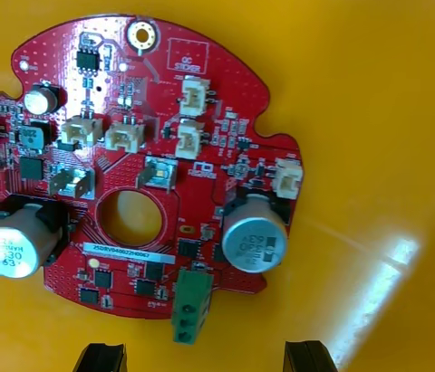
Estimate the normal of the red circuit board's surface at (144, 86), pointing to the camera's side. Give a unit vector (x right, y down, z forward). x=-0.03, y=0.38, z=-0.92
